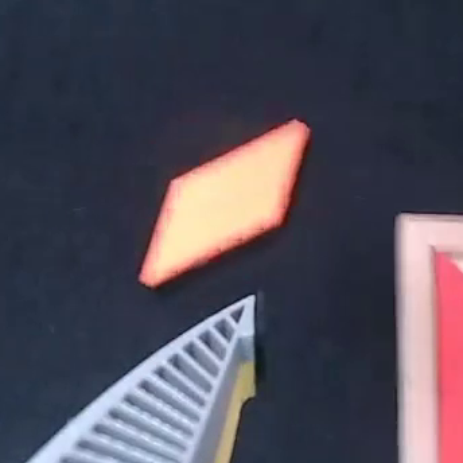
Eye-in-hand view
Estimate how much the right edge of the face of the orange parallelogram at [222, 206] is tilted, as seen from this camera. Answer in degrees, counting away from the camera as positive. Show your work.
Normal (right, down, forward): x=-0.03, y=-0.17, z=-0.99
Result: -3
